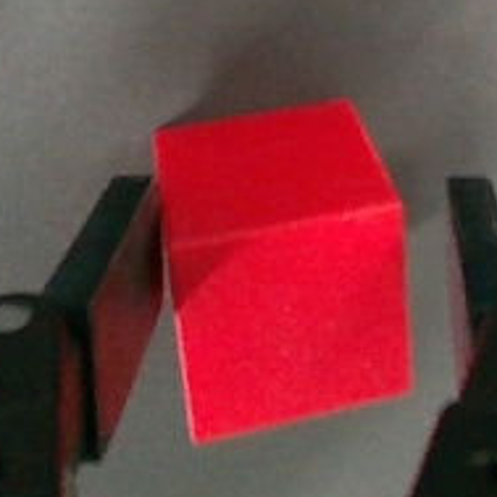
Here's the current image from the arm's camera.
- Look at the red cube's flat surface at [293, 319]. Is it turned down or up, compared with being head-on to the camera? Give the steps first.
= Normal (right, down, forward): [0.15, 0.50, -0.85]
Result: Down
